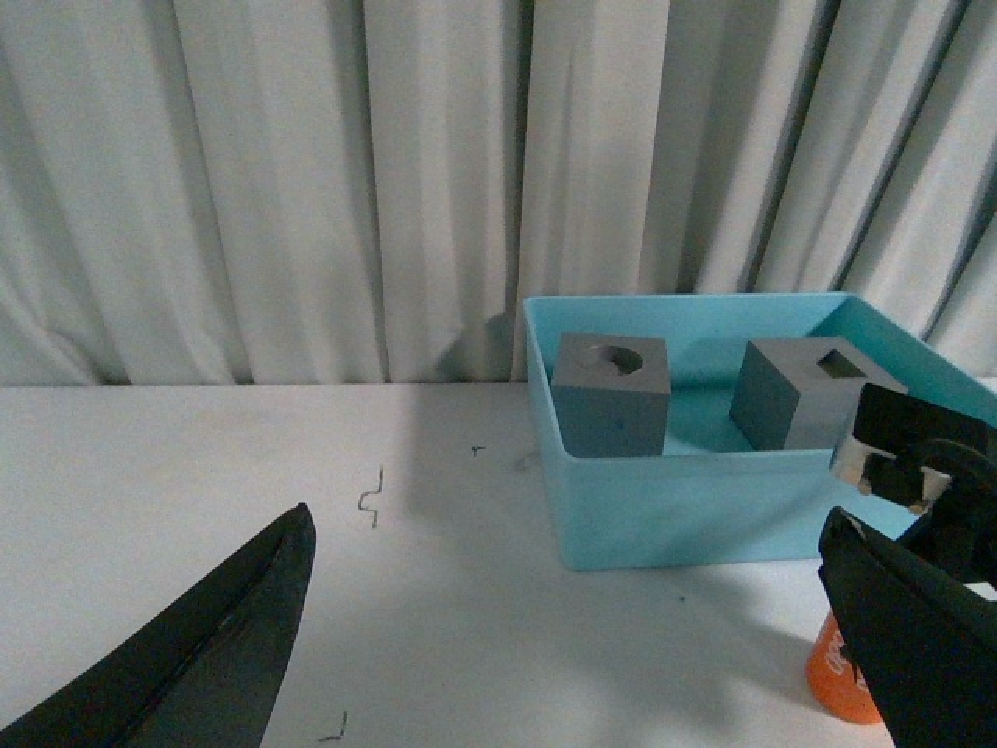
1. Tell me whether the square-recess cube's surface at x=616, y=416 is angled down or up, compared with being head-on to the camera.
down
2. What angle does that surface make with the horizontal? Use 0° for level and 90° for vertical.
89°
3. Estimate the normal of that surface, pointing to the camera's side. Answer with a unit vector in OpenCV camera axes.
[-0.13, 0.50, -0.86]
